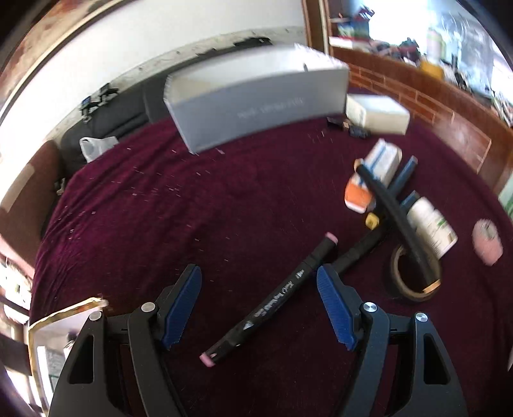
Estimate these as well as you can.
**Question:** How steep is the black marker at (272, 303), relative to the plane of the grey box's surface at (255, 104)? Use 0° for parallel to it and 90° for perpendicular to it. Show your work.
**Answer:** Ends: right (335, 236); left (202, 362)
Axis, left to right (right, down, forward): (0.73, -0.59, 0.35)
Other normal: (0.33, 0.80, -0.50)
Result: 24°

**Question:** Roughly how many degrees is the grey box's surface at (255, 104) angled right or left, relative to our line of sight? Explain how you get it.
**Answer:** Normal (right, down, forward): (0.33, 0.80, -0.50)
Result: Right by 21°

